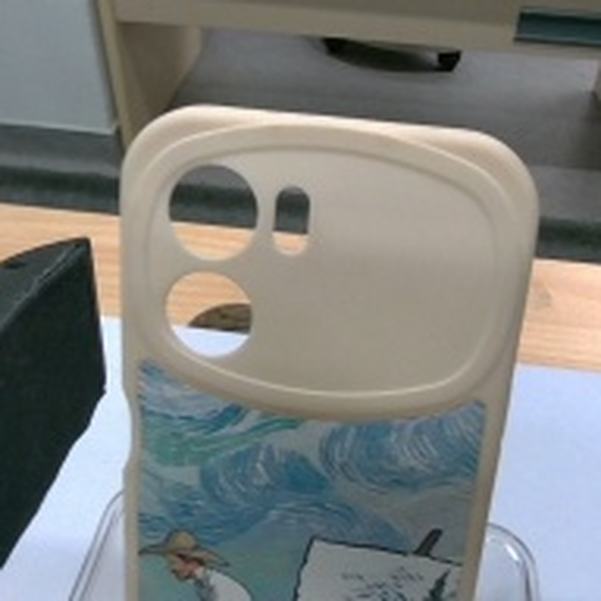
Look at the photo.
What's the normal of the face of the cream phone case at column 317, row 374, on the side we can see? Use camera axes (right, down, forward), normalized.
[-0.14, 0.34, -0.93]

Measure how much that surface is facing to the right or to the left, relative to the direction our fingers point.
left by 6°

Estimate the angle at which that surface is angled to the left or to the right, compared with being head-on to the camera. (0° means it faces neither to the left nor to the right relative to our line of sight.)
left by 8°

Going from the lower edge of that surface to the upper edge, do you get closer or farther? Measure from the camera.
closer

